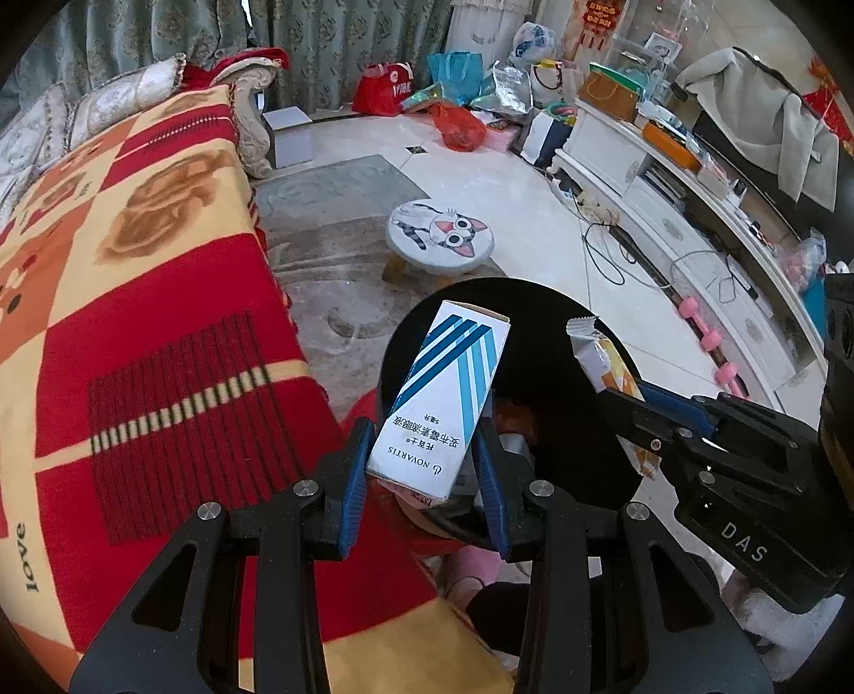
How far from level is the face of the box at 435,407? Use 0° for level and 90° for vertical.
10 deg
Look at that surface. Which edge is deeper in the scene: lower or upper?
Upper
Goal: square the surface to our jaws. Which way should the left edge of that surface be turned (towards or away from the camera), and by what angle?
Turn it towards the camera by 1 deg
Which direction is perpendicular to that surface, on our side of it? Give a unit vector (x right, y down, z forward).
[0.02, -0.46, -0.89]
